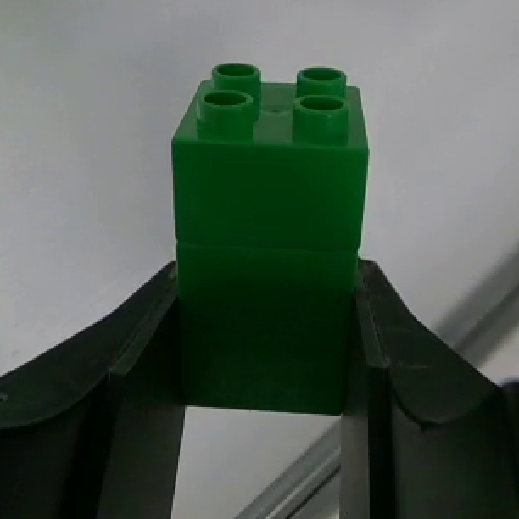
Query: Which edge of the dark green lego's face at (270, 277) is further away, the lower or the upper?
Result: the lower edge
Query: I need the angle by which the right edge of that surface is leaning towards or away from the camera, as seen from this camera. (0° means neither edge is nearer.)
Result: towards the camera by 3 degrees
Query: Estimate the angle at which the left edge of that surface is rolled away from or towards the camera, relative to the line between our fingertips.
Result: away from the camera by 2 degrees
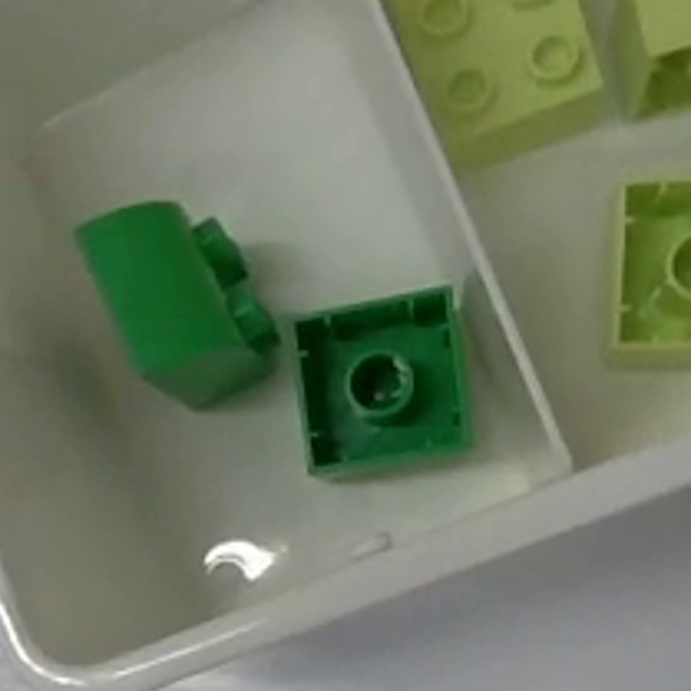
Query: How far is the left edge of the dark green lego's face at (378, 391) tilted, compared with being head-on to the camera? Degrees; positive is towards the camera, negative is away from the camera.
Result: -11
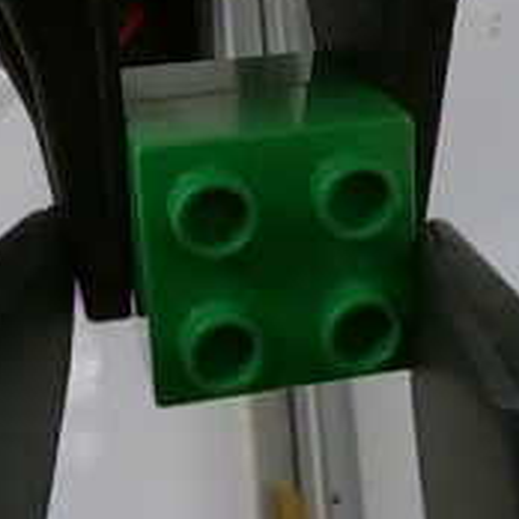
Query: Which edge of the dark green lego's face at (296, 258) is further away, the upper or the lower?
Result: the lower edge
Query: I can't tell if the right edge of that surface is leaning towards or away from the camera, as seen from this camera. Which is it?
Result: away from the camera
